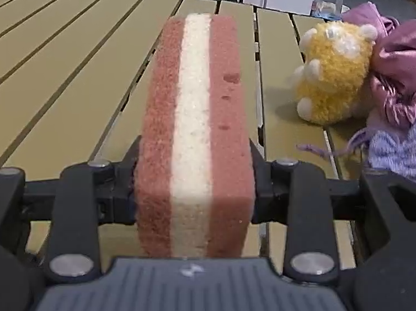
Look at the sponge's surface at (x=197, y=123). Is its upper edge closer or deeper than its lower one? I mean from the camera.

deeper

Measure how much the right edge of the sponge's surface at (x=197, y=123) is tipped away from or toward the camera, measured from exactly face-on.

2 degrees toward

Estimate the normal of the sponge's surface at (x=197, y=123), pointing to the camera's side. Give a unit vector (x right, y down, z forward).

(-0.01, -0.69, -0.73)

